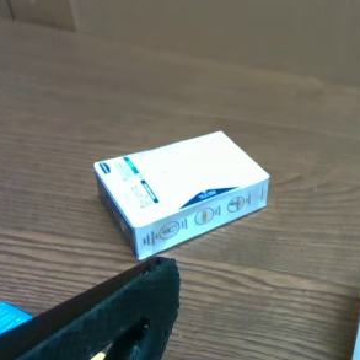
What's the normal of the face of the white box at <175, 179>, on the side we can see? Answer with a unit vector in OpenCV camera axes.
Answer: x=-0.04, y=-0.76, z=-0.65
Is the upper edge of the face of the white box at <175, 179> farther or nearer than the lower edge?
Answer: Farther
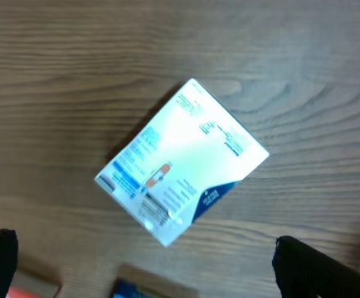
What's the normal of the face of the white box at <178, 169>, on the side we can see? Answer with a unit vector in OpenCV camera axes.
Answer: x=0.04, y=0.17, z=-0.98
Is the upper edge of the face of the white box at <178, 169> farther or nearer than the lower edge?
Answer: Nearer
